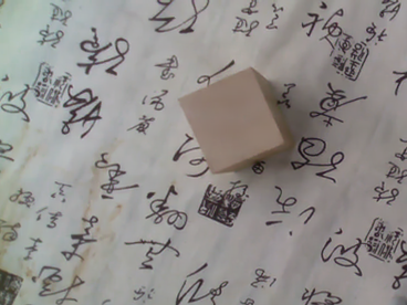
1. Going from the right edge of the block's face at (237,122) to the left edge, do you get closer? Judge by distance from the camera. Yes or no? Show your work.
Normal (right, down, forward): (-0.32, 0.03, -0.95)
Result: no
